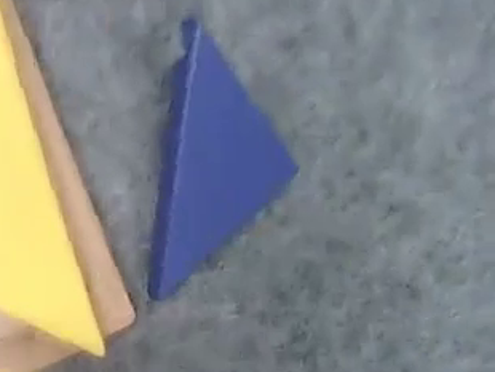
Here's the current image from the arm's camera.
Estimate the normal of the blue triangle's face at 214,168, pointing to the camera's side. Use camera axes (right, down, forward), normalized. x=0.48, y=0.14, z=-0.87
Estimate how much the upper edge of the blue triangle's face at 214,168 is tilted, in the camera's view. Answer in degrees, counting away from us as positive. -7
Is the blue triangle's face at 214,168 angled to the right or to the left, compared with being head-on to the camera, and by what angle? 27 degrees to the right
